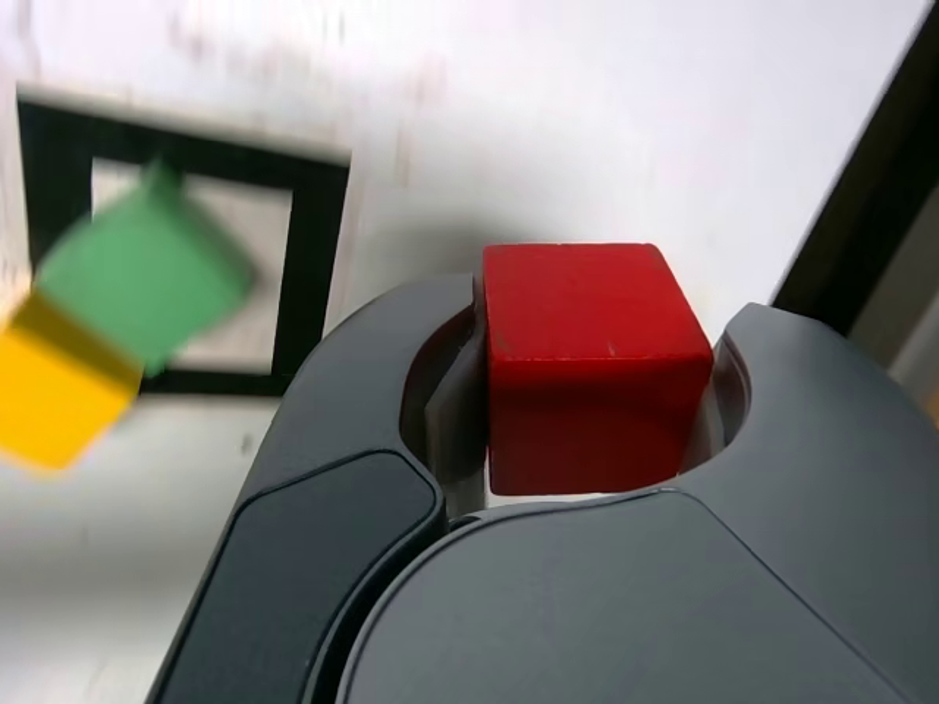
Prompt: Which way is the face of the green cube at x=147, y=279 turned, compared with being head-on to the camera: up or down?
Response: down

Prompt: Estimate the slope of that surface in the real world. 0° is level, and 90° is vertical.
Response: 1°

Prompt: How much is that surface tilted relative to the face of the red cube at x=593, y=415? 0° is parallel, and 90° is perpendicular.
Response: 19°

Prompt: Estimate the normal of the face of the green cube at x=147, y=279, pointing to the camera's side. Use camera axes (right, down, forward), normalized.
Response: (0.31, 0.46, -0.83)

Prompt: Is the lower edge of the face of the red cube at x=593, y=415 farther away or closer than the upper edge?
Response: farther away

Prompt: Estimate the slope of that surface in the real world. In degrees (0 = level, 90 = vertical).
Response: 20°

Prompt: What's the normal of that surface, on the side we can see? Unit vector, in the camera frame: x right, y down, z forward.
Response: (-0.01, 0.59, -0.81)

